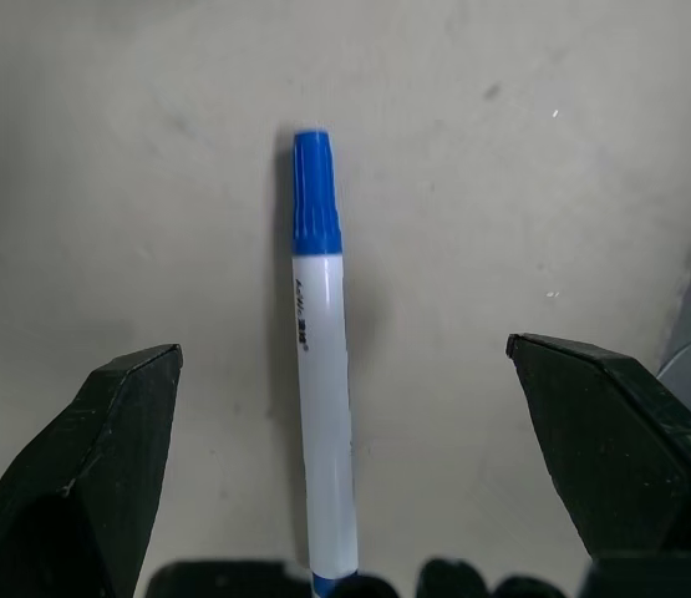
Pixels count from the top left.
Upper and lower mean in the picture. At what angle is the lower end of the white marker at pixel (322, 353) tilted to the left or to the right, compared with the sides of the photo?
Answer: 3 degrees right
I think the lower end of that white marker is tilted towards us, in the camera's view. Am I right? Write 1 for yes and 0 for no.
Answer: 0
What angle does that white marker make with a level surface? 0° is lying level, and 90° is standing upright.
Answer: 1 degree
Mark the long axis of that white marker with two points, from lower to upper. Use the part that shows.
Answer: (335, 597) and (309, 131)
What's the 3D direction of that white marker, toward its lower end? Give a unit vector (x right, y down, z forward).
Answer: (0.05, 0.99, 0.16)
